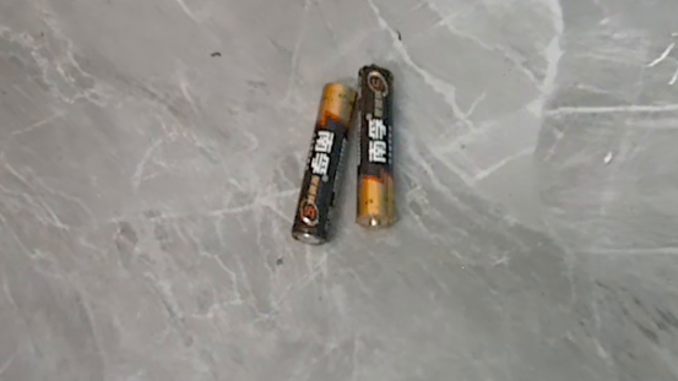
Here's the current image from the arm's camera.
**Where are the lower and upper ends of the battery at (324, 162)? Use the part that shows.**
(307, 242) and (341, 83)

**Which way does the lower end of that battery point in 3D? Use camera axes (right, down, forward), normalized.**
[-0.21, 0.93, -0.29]

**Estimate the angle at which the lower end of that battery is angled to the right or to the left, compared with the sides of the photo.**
Left by 12 deg

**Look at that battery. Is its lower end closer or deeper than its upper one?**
Closer

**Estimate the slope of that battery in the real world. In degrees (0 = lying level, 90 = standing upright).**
2 deg

